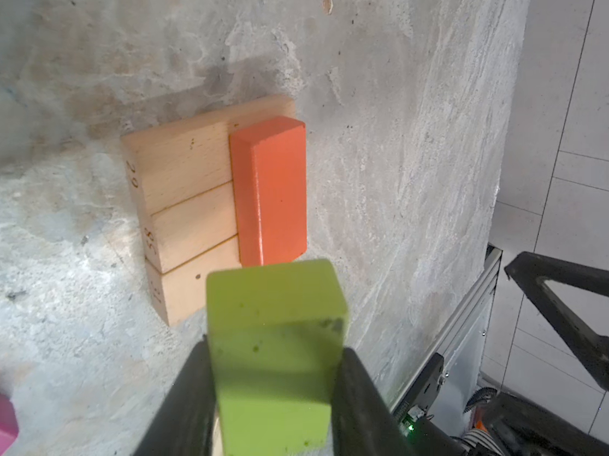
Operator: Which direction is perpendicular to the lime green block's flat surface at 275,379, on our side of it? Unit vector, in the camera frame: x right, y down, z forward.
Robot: [0.21, 0.65, -0.73]
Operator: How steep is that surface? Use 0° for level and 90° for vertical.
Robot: 36 deg.
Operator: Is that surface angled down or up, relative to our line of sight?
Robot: Down.
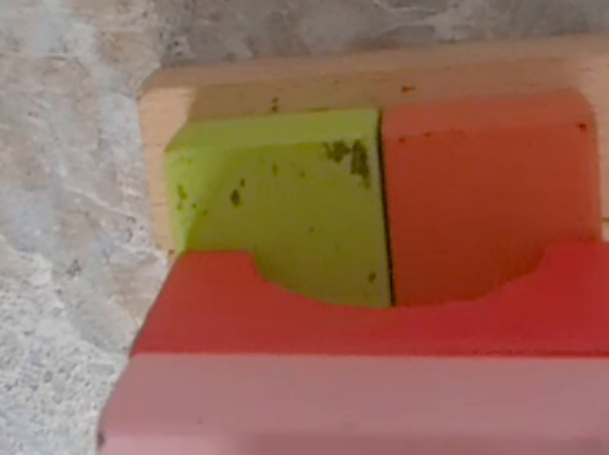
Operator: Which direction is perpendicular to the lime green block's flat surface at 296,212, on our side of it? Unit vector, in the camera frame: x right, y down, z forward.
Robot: [-0.13, 0.28, -0.95]
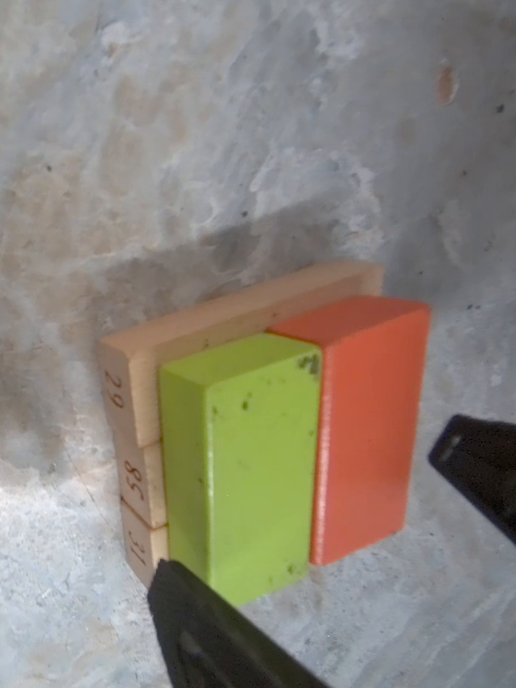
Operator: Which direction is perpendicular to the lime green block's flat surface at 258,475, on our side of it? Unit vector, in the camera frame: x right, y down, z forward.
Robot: [0.73, 0.25, -0.64]
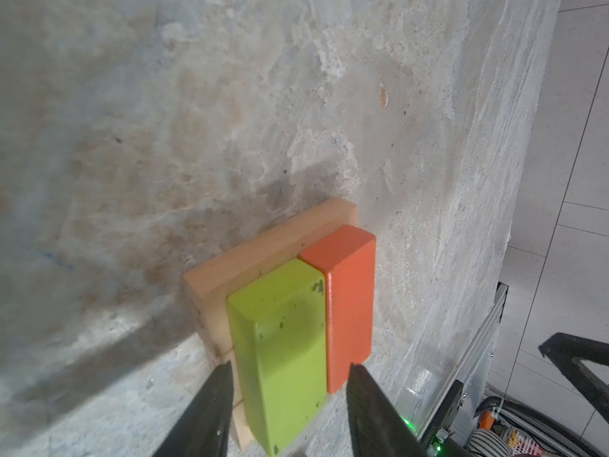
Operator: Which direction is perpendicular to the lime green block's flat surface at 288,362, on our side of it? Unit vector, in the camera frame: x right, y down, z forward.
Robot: [0.69, 0.30, -0.66]
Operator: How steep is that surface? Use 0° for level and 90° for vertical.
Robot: 0 deg.
